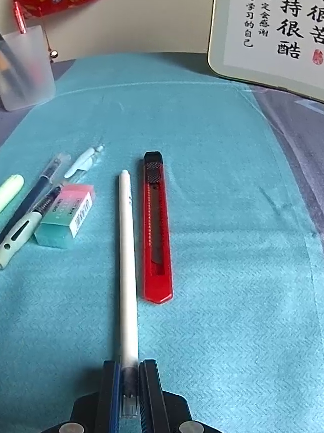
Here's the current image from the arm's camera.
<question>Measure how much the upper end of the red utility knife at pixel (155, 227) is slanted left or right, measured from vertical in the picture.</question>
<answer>3° left</answer>
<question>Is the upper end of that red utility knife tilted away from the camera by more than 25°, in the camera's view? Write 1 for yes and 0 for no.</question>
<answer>1</answer>
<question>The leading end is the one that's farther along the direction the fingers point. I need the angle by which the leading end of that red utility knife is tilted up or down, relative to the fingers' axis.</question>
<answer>44° up</answer>
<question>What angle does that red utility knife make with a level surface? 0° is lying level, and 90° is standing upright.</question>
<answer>2°</answer>
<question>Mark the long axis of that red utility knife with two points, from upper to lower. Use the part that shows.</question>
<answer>(151, 151) and (158, 304)</answer>
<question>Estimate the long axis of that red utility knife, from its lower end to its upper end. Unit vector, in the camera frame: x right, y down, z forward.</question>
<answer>(-0.05, -0.71, 0.70)</answer>
